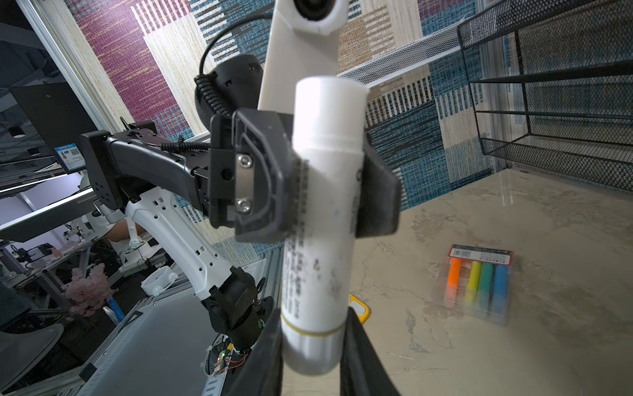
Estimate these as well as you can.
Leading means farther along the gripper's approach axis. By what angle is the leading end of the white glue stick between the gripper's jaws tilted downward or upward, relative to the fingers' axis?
72 degrees up
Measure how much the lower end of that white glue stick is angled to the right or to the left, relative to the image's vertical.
4 degrees left
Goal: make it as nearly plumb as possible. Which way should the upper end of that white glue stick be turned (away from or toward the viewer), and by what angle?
turn it 8 degrees toward the viewer
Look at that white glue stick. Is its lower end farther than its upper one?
yes
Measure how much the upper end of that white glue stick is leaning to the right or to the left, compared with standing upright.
27 degrees right
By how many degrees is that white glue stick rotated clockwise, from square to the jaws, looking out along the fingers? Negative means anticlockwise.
4
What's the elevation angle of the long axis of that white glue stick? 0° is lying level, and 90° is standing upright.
62 degrees
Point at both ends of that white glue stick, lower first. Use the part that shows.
(311, 375) and (334, 76)
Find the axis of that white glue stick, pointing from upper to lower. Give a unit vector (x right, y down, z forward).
x=-0.07, y=0.98, z=0.16
